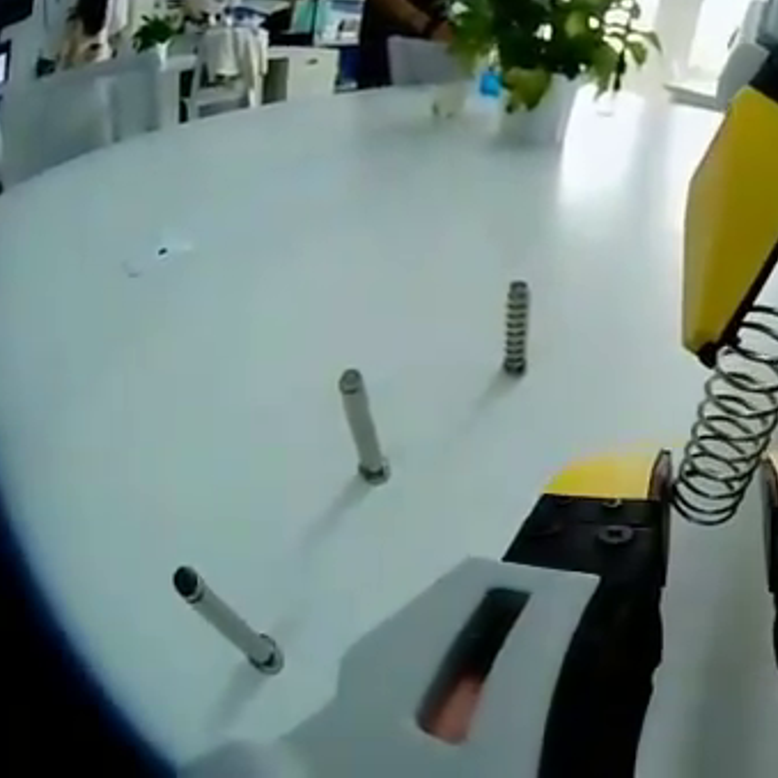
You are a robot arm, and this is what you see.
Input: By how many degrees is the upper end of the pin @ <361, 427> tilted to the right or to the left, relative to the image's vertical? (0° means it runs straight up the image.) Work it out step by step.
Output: Ends: upper <348, 370>; lower <378, 483>
Result: To the left by 15°.
